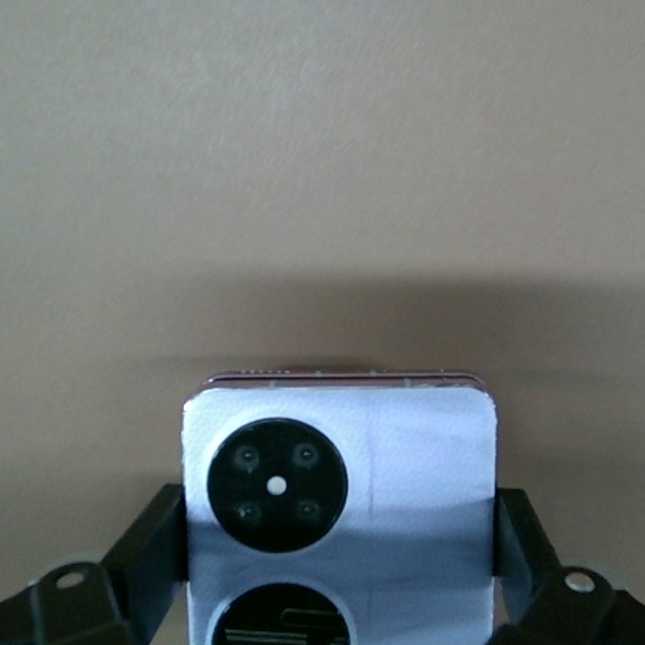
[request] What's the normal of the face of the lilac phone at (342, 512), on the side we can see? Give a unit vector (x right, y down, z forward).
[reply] [-0.04, 0.12, -0.99]
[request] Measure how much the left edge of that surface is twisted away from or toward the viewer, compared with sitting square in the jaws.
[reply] Toward the viewer by 4 deg.
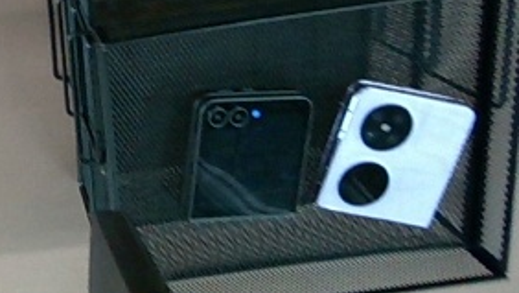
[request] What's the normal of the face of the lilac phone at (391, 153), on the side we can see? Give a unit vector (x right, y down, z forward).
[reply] [0.30, 0.51, -0.81]
